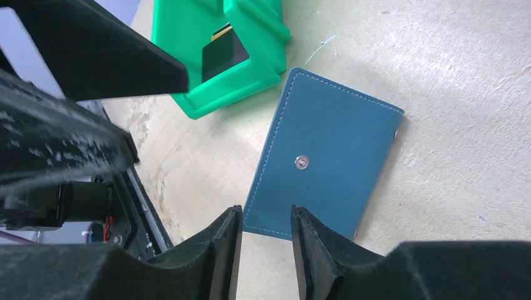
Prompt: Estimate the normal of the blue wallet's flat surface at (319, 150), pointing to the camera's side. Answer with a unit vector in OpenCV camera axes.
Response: x=0.17, y=0.15, z=-0.97

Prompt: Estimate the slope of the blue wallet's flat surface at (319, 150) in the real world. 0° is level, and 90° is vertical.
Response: 54 degrees

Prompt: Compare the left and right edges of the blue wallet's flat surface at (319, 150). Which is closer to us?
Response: left

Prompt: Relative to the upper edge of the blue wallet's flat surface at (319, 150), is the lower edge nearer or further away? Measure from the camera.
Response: further away

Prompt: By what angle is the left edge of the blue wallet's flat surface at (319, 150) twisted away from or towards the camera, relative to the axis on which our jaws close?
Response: 11 degrees towards

